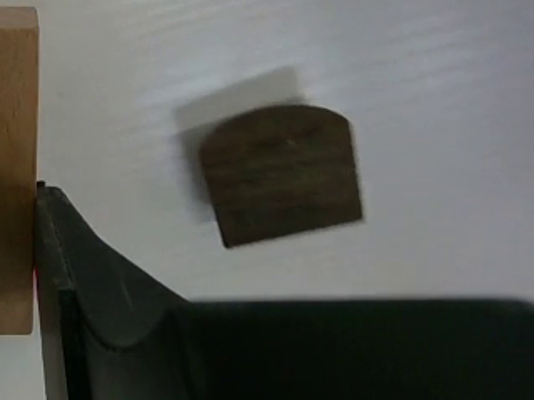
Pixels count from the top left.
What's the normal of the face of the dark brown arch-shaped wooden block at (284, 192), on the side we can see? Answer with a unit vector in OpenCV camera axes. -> x=0.28, y=0.51, z=-0.81
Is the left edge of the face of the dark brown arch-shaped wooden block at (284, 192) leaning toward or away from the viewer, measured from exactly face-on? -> toward the viewer
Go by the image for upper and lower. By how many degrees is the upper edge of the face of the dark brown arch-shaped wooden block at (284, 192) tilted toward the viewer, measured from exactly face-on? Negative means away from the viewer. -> 31
